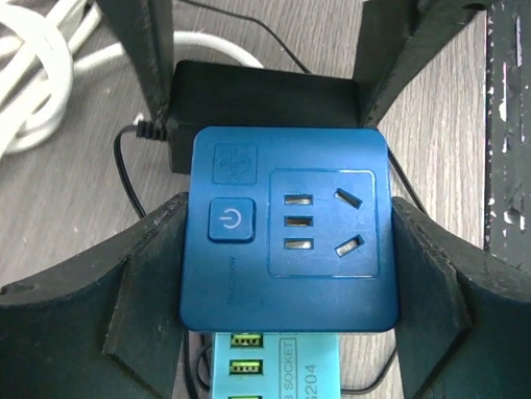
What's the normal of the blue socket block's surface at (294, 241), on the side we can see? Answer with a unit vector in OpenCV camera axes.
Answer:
[-0.01, -0.15, -0.99]
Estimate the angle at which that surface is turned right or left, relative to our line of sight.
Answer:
3 deg right
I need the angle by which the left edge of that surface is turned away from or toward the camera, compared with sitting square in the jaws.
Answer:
3 deg toward the camera
